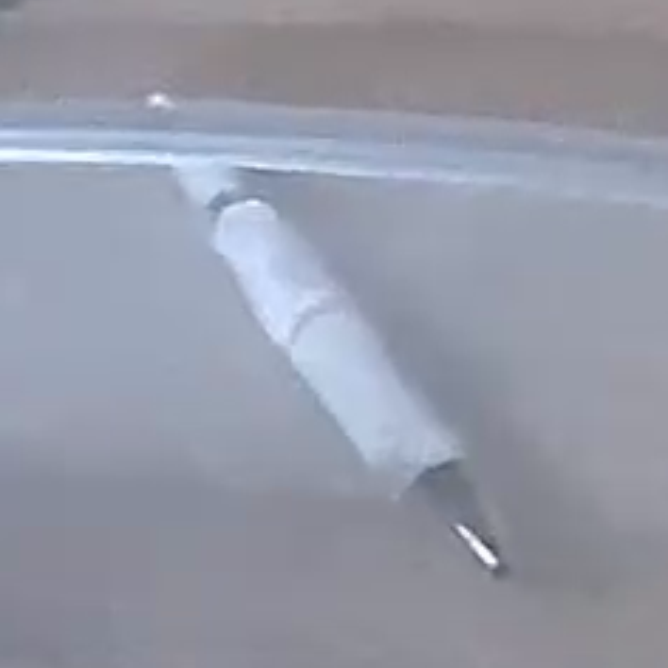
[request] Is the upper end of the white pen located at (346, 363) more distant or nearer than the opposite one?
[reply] nearer
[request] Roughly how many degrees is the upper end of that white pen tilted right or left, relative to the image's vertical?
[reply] left by 38°
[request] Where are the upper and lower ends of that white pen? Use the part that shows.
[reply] (187, 159) and (504, 571)
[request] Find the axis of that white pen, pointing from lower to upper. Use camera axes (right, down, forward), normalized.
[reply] (-0.56, -0.75, -0.35)
